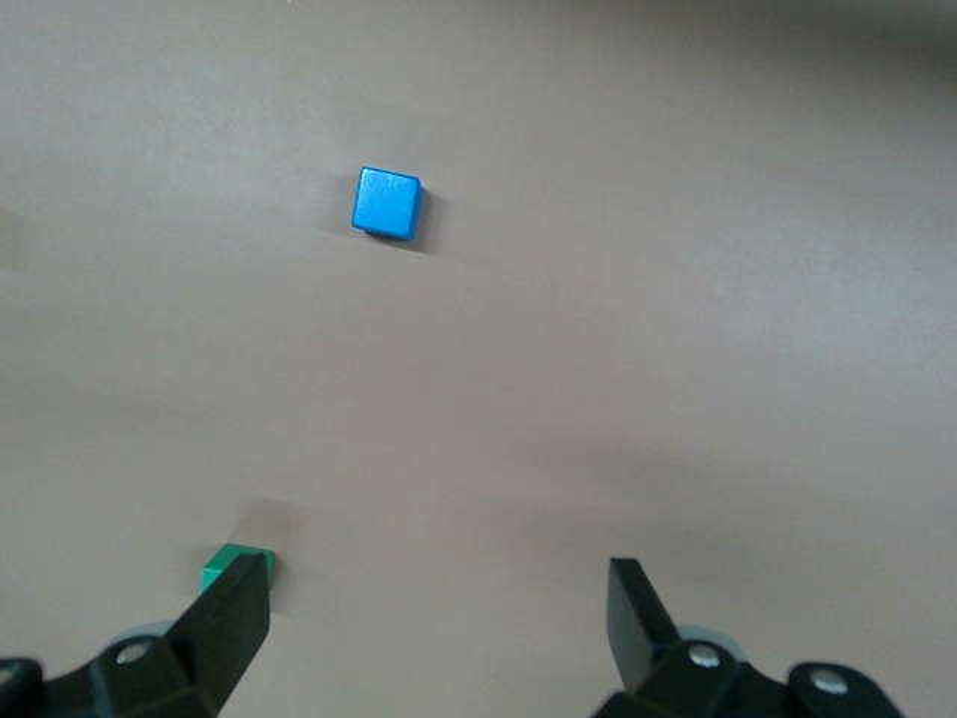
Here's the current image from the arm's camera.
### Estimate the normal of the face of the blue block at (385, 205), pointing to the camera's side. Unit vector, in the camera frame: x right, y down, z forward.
(0.07, 0.22, -0.97)

